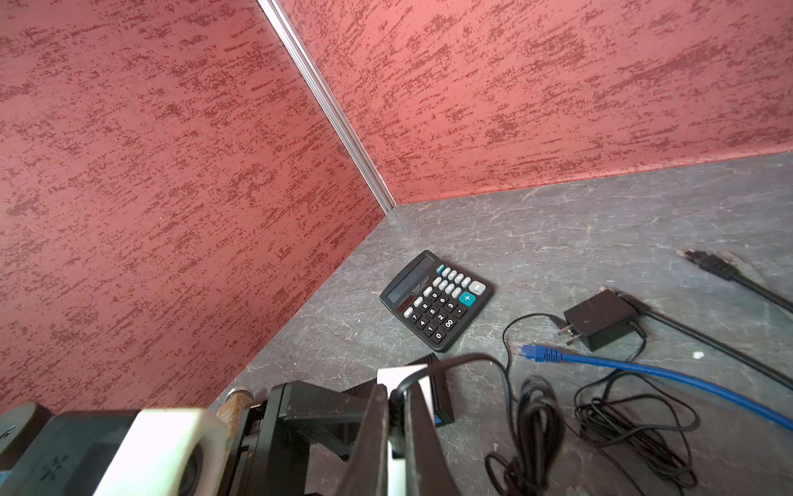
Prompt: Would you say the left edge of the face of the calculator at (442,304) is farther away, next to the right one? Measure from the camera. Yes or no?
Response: Yes

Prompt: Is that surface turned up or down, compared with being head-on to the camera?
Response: Up

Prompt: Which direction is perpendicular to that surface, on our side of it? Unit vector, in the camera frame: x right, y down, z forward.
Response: (-0.43, -0.72, -0.55)

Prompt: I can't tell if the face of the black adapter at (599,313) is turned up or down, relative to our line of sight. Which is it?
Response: Up

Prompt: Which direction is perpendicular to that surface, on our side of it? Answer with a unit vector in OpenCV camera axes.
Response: (-0.50, -0.73, -0.46)

